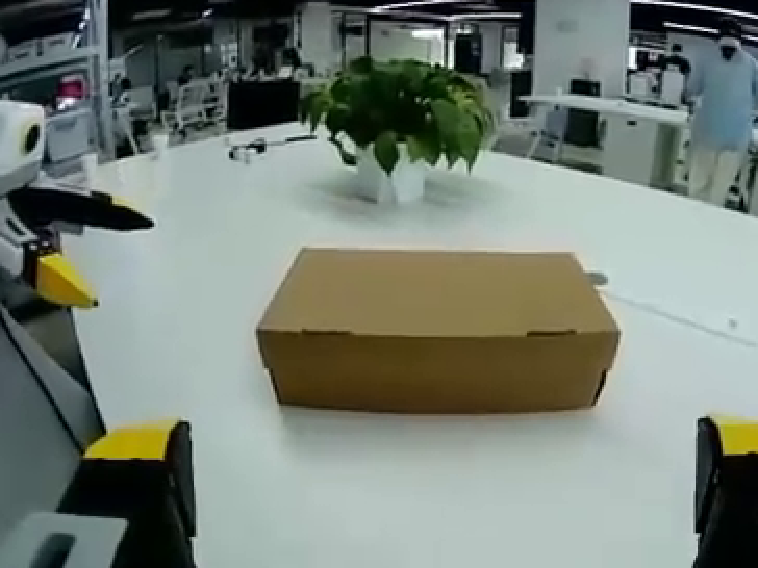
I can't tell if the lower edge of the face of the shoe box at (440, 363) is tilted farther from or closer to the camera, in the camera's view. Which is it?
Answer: Farther from the camera
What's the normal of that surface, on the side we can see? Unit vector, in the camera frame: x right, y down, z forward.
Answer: [-0.11, 0.53, -0.84]
